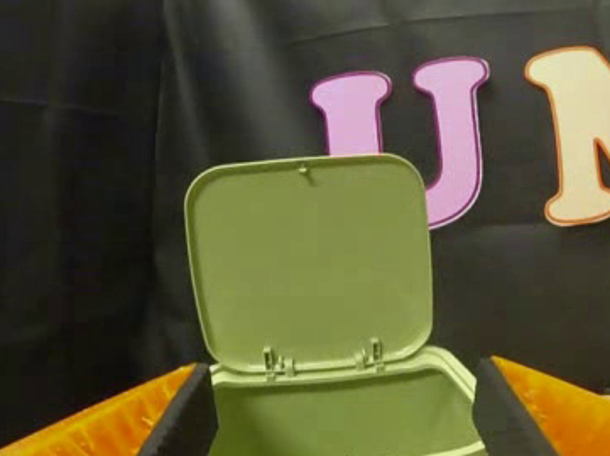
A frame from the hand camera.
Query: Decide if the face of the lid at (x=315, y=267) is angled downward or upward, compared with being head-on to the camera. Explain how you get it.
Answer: Normal (right, down, forward): [0.08, 0.25, -0.96]
Result: Down
